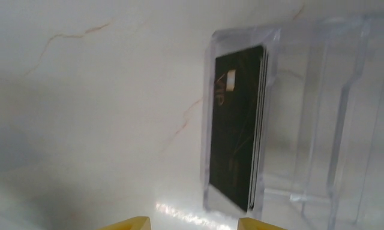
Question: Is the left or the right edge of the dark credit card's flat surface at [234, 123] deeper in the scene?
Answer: the left edge

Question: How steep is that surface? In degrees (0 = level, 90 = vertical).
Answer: 49 degrees

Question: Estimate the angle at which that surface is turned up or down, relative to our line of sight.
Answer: 0 degrees

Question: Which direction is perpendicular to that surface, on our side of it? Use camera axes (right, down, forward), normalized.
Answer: x=-0.94, y=-0.01, z=-0.34

